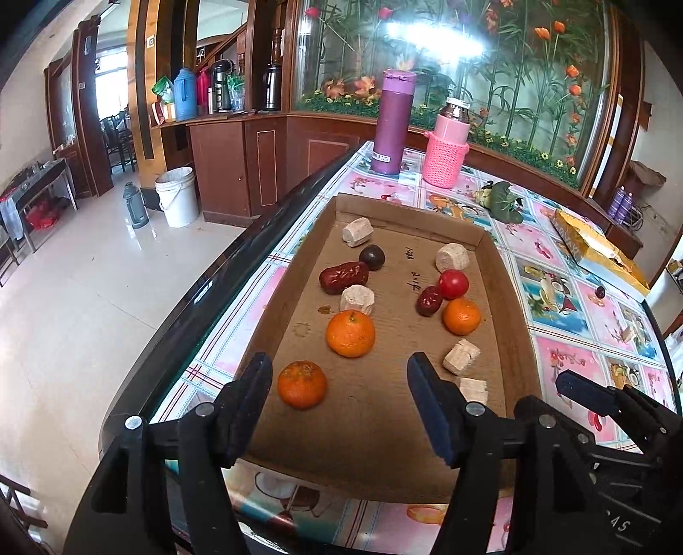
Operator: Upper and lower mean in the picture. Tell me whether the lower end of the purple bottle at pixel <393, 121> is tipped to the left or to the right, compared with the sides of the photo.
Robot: Left
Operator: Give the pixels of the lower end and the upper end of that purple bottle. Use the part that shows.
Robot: <383, 174> and <403, 70>
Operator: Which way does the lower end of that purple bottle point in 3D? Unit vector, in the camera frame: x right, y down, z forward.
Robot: (-0.11, 0.74, 0.66)
